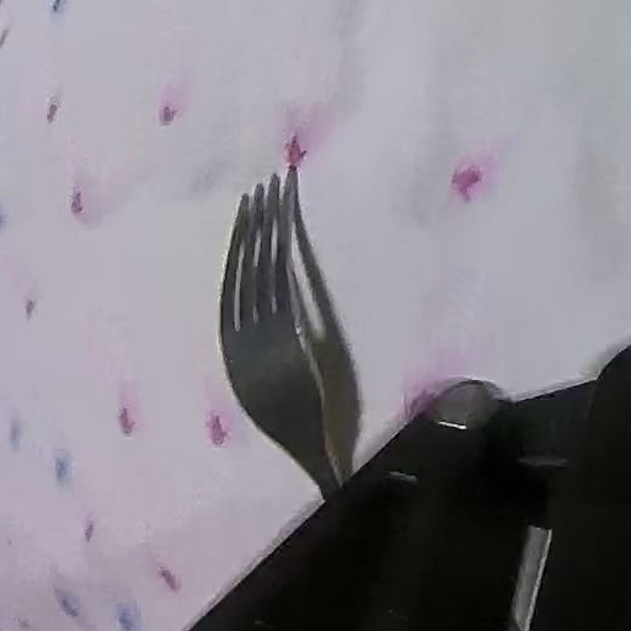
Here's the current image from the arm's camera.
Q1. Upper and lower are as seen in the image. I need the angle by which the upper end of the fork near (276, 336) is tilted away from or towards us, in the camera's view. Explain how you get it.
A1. Ends: upper (252, 170); lower (320, 497)
Axis, lower to upper (right, down, forward): x=-0.16, y=-0.95, z=0.28
Result: Away by 16°

